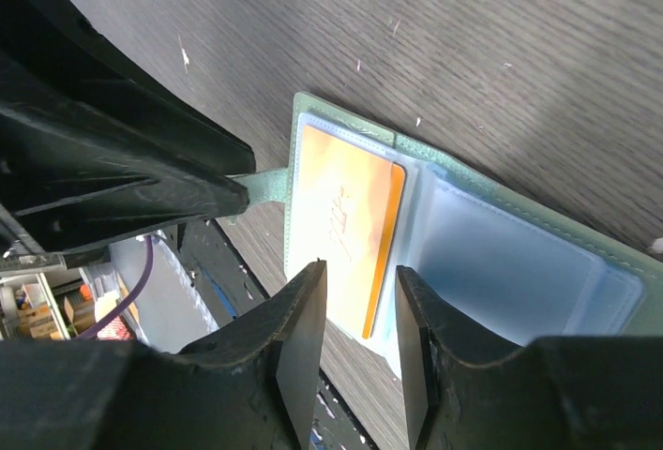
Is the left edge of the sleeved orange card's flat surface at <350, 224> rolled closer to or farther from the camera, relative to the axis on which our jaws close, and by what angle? 41 degrees farther from the camera
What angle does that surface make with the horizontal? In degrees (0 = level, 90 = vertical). 5 degrees
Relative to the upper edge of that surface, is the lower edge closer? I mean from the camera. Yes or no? No
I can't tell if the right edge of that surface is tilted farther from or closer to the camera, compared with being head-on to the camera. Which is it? Closer to the camera
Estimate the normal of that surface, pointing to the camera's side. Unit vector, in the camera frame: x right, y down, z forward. (-0.72, 0.29, -0.63)
